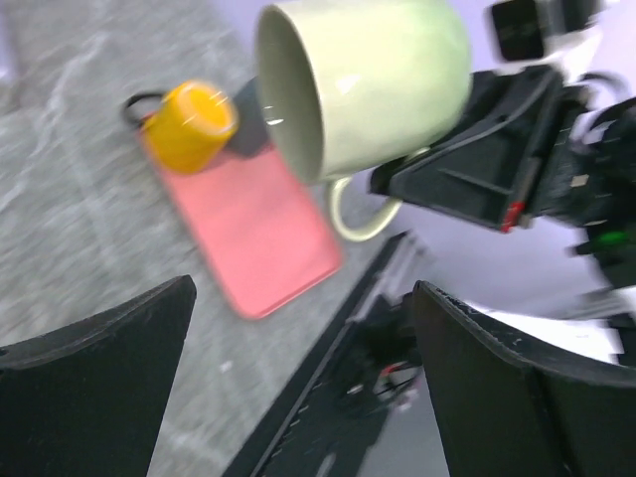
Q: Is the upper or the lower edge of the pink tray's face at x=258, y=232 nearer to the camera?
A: Lower
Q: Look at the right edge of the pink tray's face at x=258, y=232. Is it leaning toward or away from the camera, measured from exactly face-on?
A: Away
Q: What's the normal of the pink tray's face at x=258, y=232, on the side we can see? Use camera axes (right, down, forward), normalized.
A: (0.62, -0.40, -0.67)
